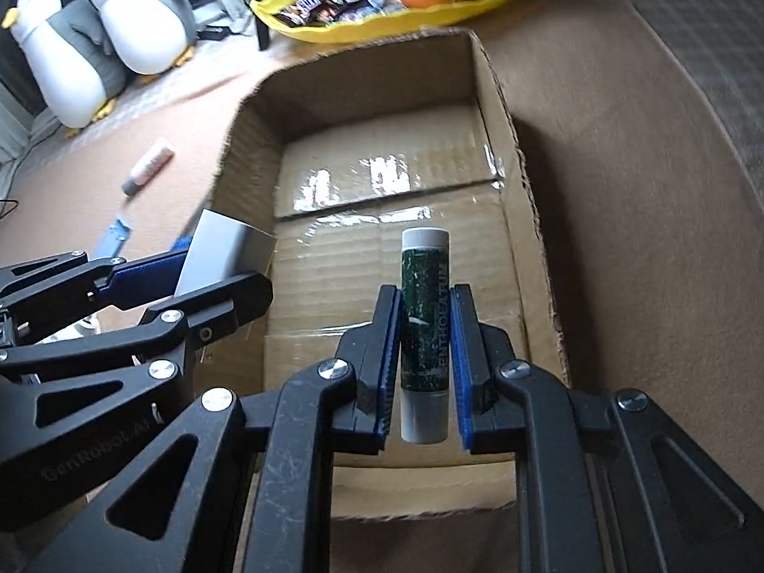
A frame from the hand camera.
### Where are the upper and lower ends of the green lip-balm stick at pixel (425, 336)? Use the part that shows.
(425, 227) and (424, 443)

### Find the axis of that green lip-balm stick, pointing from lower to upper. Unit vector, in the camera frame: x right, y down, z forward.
(0.02, -1.00, 0.02)

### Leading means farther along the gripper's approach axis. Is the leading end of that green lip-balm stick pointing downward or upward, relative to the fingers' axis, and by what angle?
up by 61 degrees

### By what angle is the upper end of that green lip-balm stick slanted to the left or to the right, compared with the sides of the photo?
0 degrees

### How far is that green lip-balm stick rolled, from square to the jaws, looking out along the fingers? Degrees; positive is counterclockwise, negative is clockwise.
0

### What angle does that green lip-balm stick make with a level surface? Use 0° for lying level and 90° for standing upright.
16 degrees

